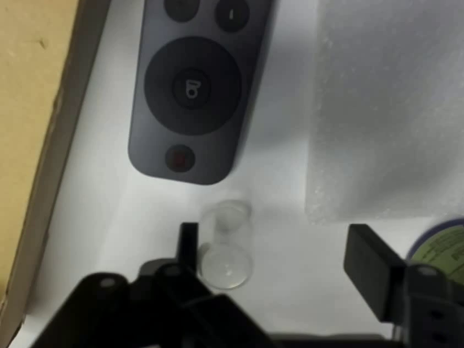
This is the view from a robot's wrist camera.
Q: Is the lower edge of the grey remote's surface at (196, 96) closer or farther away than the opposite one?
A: farther away
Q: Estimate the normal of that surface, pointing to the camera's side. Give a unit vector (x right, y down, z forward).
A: (0.09, 0.39, -0.91)
